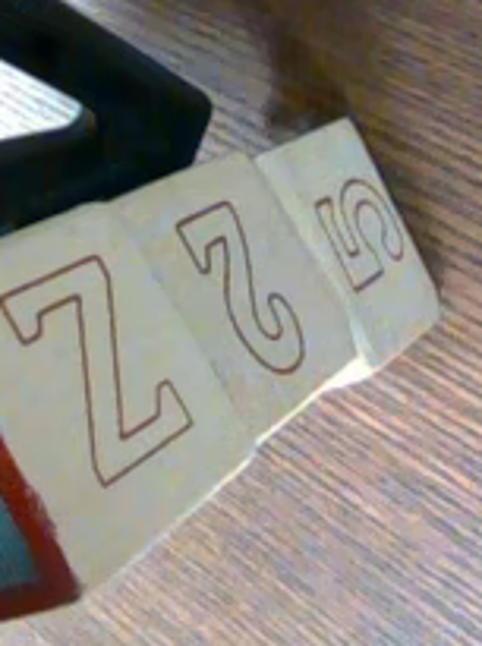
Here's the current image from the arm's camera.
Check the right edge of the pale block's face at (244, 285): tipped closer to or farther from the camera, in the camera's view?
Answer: Farther from the camera
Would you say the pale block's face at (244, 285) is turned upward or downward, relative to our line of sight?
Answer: Upward
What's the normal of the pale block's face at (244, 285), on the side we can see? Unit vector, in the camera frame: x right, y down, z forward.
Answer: (0.77, -0.28, -0.57)
